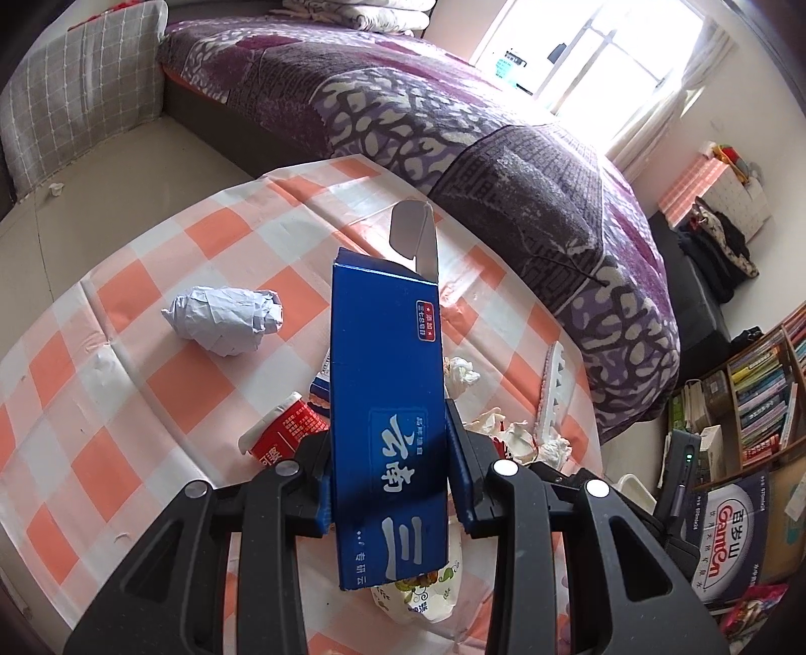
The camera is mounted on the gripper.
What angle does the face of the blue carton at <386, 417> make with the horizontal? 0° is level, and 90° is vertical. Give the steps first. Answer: Normal (right, down, forward): (0.43, -0.26, -0.86)
Up: (0.36, -0.45, -0.82)
Result: 12°
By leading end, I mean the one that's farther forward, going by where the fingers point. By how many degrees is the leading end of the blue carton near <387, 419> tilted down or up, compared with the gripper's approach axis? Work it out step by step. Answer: Ends: upper <384, 247>; lower <392, 589>
Axis, lower to upper (right, down, forward): (-0.03, -0.96, 0.28)
Fingers: (-0.03, -0.25, 0.97)
Result: 60° up
